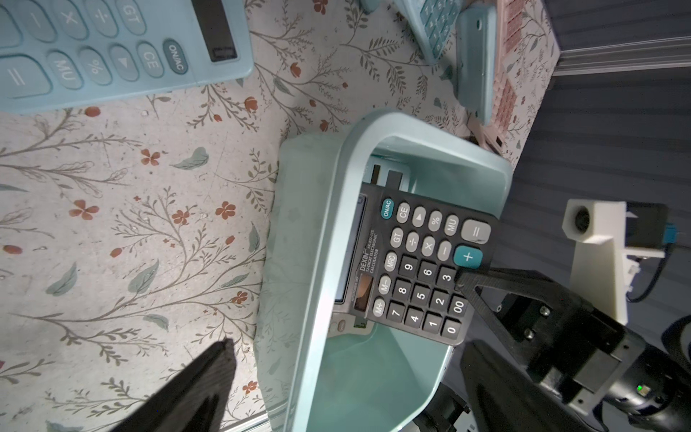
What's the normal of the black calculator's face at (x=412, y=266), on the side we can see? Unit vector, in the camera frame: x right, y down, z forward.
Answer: x=-0.13, y=0.14, z=-0.98
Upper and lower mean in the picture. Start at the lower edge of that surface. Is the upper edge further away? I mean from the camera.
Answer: No.
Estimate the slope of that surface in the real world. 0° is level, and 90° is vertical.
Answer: 46°.
